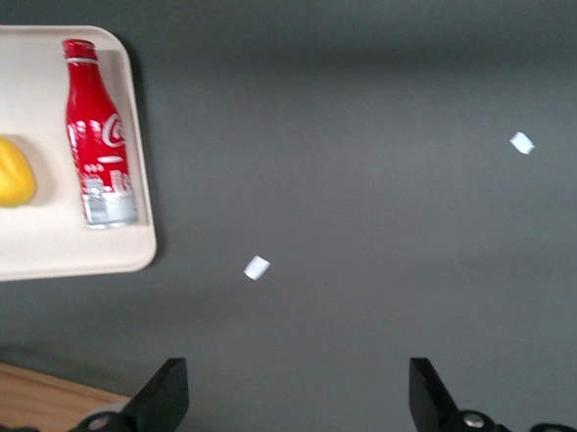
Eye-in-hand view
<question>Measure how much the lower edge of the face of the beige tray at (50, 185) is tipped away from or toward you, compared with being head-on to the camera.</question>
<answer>8 deg away from me</answer>
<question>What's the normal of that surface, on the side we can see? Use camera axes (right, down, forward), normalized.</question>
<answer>x=0.03, y=0.18, z=-0.98</answer>
